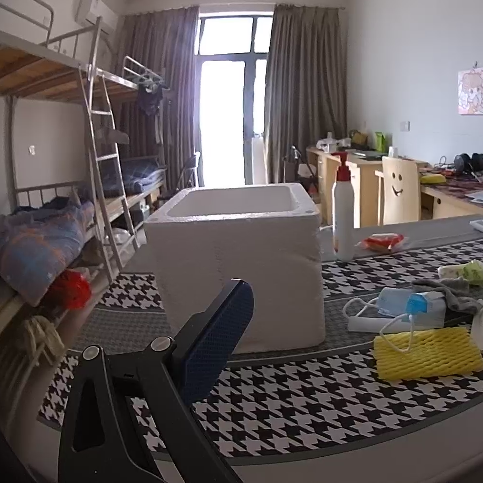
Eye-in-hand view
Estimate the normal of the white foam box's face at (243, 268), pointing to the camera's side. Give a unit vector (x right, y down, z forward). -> (-0.05, 0.36, -0.93)
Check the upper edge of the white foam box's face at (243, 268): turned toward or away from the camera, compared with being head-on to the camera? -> Toward the camera.
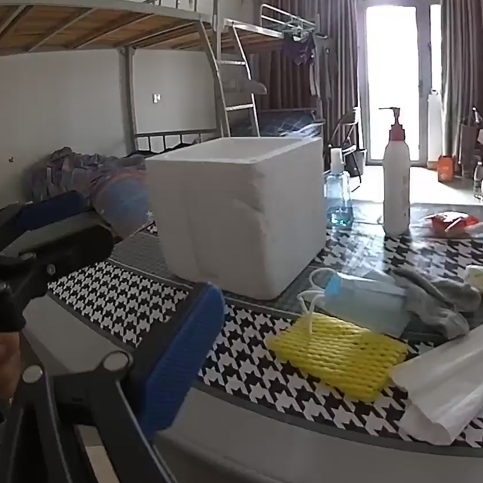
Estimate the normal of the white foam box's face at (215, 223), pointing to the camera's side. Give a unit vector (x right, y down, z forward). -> (-0.55, 0.40, -0.73)
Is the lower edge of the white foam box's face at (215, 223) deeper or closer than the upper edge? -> Deeper.
